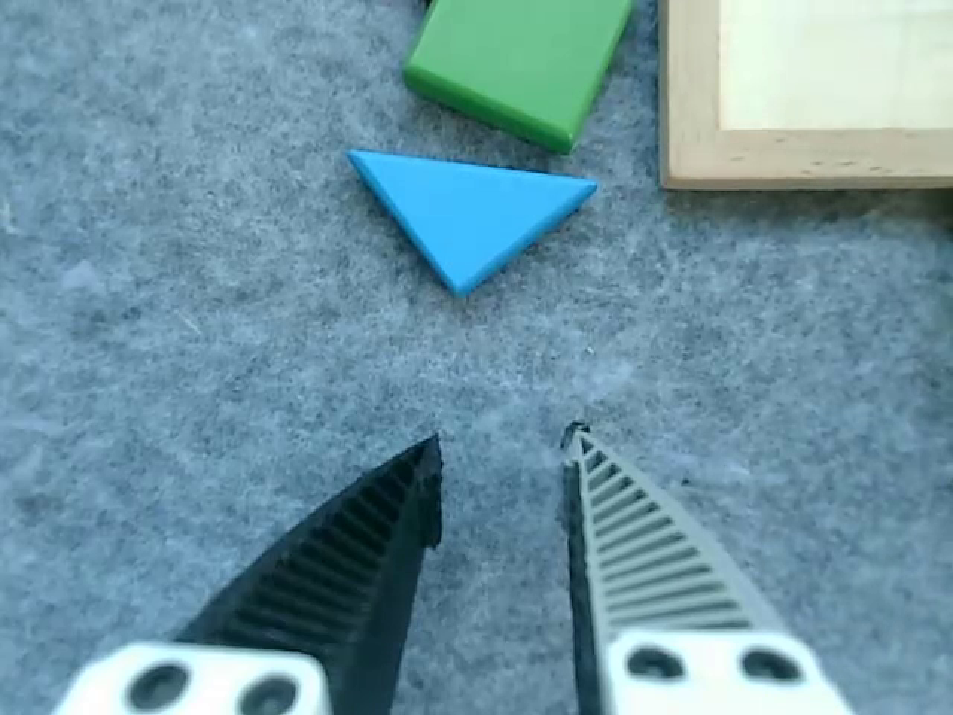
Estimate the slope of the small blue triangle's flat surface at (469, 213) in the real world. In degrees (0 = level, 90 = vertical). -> 1°
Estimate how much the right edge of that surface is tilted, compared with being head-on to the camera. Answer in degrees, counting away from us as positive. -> 1
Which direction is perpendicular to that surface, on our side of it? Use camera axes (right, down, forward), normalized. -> (0.02, -0.06, -1.00)
